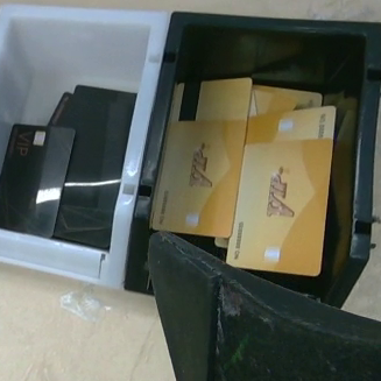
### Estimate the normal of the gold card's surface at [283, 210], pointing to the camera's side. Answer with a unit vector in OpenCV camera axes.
[-0.43, -0.33, -0.84]

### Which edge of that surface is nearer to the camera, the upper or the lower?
lower

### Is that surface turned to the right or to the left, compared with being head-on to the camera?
left

